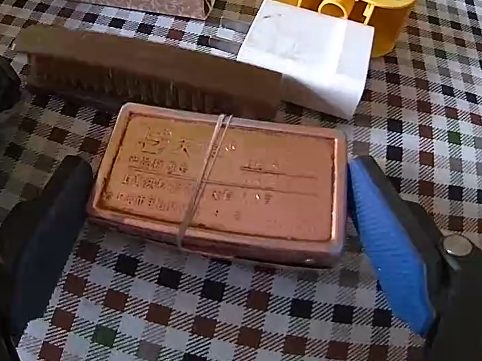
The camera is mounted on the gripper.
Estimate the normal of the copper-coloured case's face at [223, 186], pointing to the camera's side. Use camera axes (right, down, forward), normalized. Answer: (-0.01, -0.41, -0.91)
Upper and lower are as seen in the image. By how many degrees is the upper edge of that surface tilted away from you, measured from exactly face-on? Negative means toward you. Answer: 24
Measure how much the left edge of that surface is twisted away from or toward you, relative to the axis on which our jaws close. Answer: Away from me by 4 degrees.
